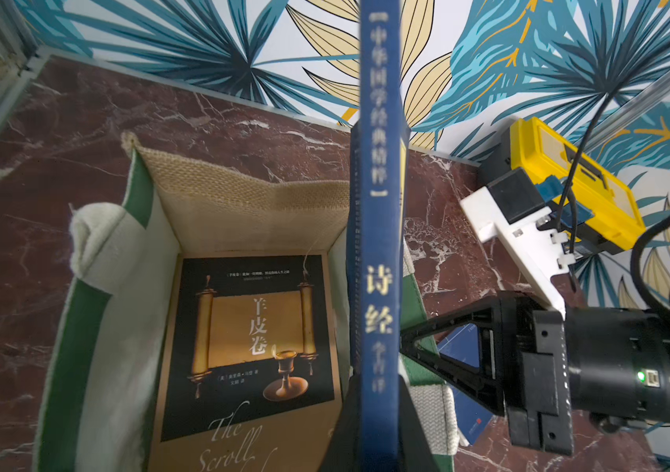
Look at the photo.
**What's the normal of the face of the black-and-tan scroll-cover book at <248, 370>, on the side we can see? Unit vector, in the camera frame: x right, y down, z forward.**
(0.20, -0.44, -0.88)

